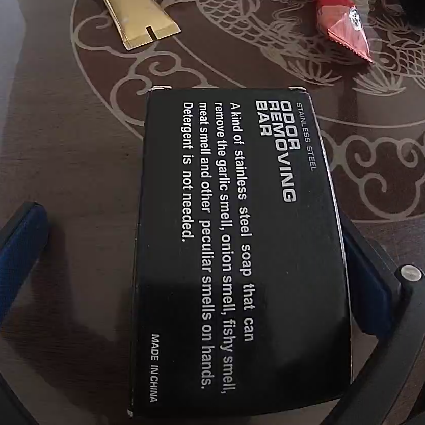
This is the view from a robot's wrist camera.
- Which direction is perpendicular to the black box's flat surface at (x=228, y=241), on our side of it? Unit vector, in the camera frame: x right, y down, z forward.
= x=0.09, y=-0.33, z=-0.94
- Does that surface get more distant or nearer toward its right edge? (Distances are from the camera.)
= more distant
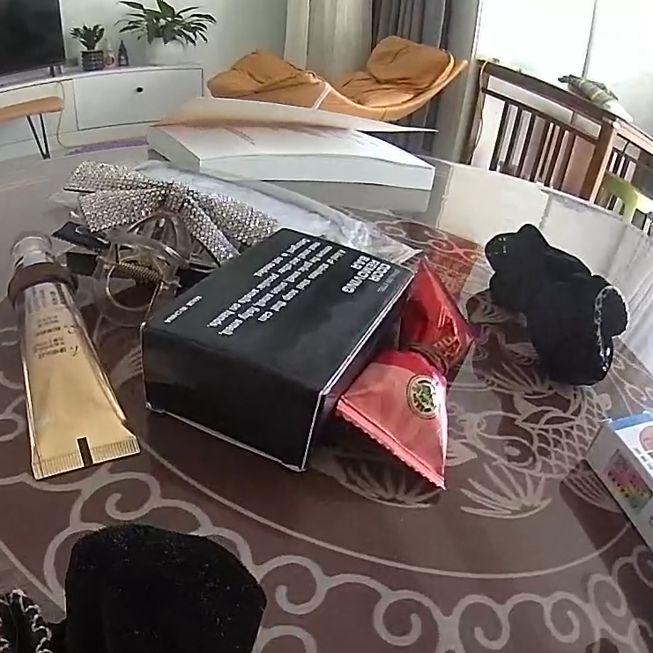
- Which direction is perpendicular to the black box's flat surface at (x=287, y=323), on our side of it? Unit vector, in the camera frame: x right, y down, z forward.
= x=0.19, y=-0.84, z=-0.52
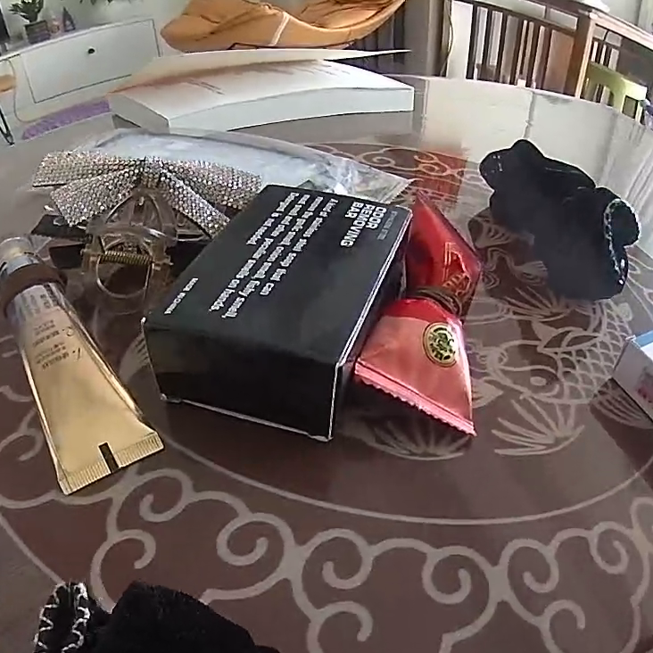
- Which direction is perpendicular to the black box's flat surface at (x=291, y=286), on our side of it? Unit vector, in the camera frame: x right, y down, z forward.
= x=0.06, y=-0.77, z=-0.63
